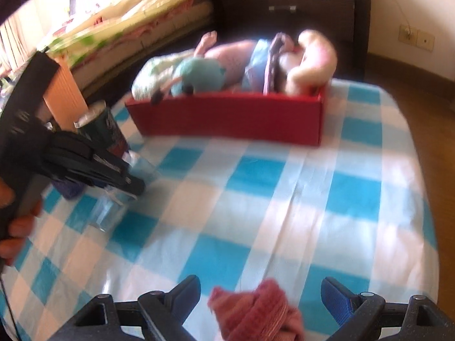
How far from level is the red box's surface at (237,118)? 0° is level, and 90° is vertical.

90°.

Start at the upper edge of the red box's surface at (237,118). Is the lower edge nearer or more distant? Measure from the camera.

More distant.

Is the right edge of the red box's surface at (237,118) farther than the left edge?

No.

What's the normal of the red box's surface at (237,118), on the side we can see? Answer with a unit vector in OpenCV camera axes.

x=-0.37, y=0.72, z=-0.59

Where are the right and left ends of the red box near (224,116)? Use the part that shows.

(323,123) and (125,121)

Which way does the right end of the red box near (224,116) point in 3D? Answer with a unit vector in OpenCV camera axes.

x=0.90, y=0.11, z=-0.43

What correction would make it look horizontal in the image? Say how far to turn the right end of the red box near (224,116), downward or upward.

Turn it upward by 1°.

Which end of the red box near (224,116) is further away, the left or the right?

The left end.

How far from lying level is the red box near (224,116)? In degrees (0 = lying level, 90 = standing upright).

1°.

